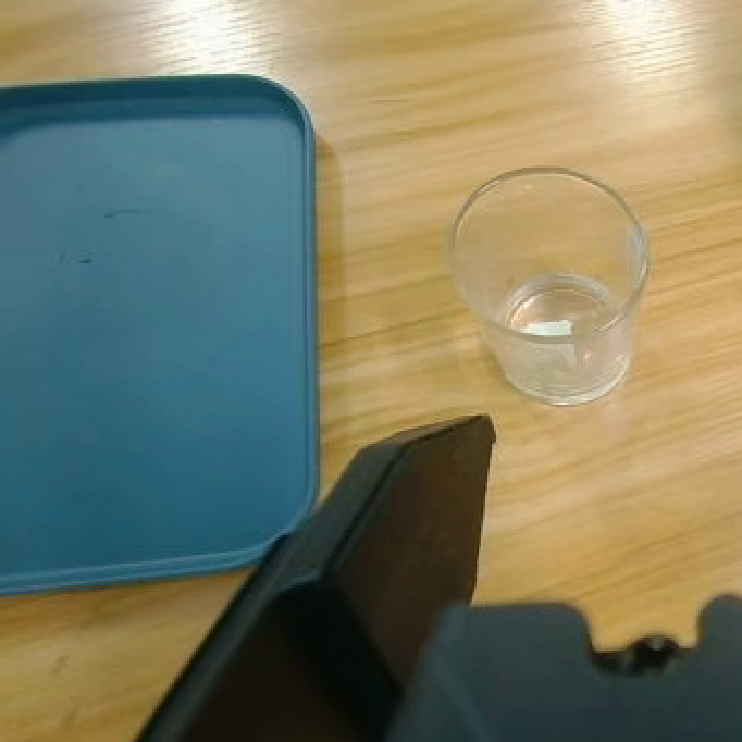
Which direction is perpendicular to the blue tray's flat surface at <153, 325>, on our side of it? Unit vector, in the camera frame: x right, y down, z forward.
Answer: x=-0.29, y=-0.36, z=-0.89
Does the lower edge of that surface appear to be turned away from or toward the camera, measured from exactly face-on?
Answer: Toward the camera.
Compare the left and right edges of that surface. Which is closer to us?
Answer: The right edge.
